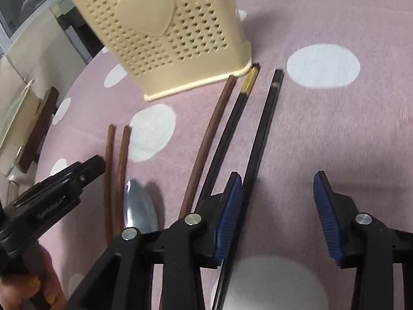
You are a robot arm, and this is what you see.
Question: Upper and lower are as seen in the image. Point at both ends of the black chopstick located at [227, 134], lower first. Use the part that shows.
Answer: [201, 206] and [257, 63]

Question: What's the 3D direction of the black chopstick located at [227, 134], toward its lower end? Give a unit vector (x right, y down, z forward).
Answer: (-0.37, 0.88, -0.30)

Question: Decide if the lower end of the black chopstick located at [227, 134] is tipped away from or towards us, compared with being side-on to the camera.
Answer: Towards

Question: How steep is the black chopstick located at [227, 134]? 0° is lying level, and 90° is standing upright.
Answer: 1°

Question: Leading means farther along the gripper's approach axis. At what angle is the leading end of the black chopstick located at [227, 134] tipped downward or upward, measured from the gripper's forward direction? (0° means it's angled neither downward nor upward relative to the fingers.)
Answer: Up by 42°

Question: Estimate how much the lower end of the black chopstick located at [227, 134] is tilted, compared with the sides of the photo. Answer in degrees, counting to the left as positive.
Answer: 22

